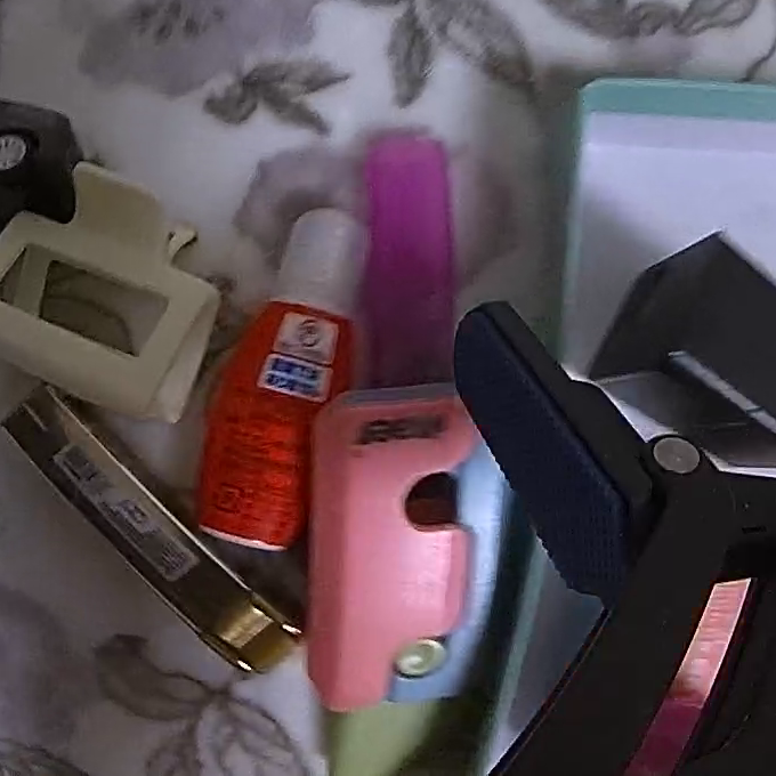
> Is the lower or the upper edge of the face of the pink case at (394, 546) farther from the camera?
lower
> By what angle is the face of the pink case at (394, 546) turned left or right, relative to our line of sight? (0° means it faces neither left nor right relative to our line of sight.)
right by 7 degrees
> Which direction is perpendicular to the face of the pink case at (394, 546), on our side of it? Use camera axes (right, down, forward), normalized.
(0.11, 0.16, -0.98)
